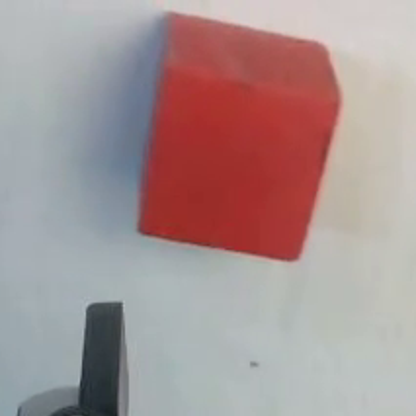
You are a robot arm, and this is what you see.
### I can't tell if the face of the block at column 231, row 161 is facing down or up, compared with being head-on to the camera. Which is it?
down

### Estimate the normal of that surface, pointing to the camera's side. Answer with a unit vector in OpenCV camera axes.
x=0.00, y=0.42, z=-0.91

